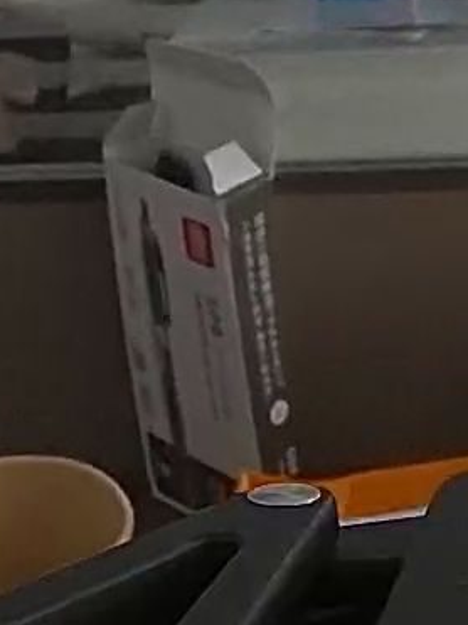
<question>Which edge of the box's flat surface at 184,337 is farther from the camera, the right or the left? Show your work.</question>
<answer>Normal (right, down, forward): [-0.76, 0.35, -0.55]
Result: left</answer>
